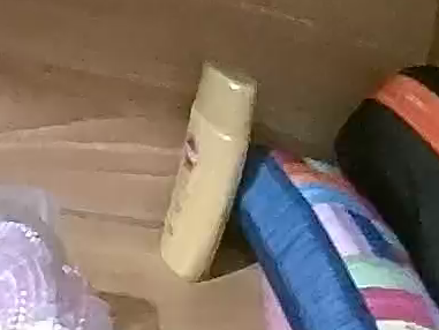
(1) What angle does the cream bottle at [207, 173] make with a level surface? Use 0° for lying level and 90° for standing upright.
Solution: 88°
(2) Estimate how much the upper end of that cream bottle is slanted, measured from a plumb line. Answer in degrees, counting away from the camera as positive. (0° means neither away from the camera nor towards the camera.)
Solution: -2
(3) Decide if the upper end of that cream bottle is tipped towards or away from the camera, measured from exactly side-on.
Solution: towards
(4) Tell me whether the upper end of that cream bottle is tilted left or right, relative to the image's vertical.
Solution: right
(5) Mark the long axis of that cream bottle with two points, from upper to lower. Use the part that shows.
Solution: [231, 71] and [177, 275]
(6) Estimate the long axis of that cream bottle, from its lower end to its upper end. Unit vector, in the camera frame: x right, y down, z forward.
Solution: [0.29, -0.88, -0.38]
